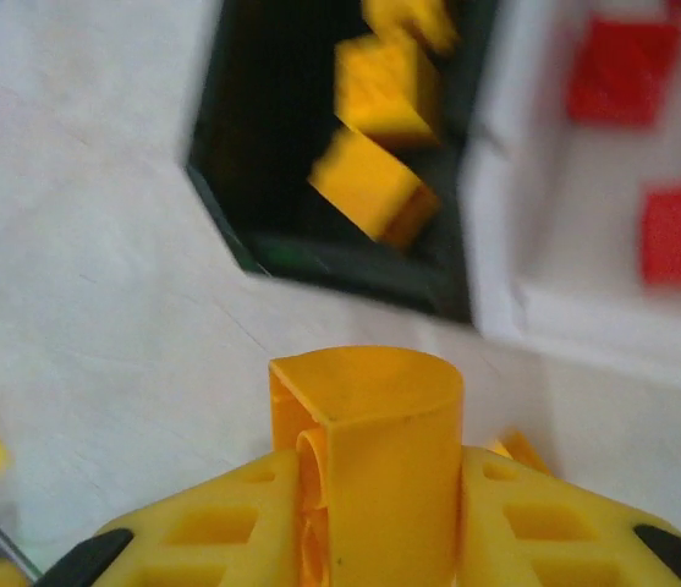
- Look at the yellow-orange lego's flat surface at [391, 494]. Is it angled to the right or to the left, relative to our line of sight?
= Right
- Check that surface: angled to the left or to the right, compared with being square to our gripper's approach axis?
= Right
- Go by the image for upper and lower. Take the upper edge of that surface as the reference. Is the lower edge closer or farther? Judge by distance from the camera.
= Farther
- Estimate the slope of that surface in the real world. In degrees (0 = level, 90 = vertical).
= 46 degrees
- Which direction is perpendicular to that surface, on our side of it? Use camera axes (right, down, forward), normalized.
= x=0.24, y=0.10, z=-0.97
